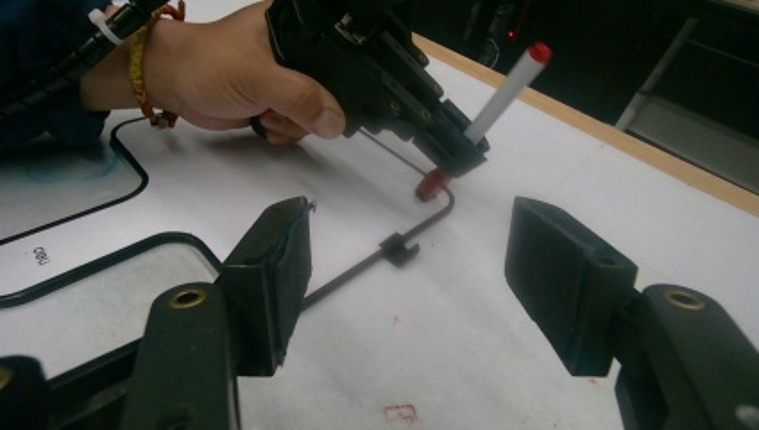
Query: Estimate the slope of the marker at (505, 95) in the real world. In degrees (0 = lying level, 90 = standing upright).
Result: 61 deg
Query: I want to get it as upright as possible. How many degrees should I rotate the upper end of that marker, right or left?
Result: turn it left by 20 deg
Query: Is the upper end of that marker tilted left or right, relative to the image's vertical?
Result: right
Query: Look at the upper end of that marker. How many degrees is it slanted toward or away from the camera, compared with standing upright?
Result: away by 22 deg
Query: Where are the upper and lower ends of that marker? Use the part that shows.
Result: (546, 45) and (468, 139)
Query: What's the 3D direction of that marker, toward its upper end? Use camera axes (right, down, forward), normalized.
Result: (0.58, -0.72, -0.39)
